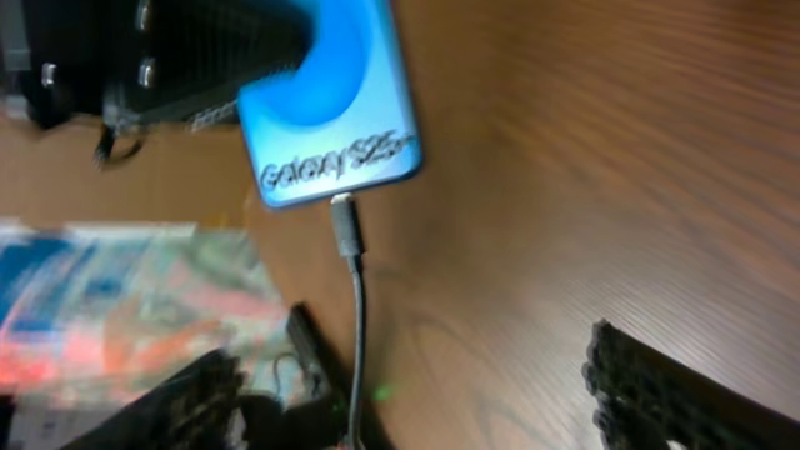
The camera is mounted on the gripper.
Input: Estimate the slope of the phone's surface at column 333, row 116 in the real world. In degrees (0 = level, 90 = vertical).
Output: 35 degrees
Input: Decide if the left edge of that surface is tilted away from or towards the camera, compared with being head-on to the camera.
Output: away
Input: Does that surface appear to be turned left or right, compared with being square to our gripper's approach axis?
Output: left
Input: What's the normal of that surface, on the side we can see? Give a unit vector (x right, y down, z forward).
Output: [-0.33, 0.23, -0.92]
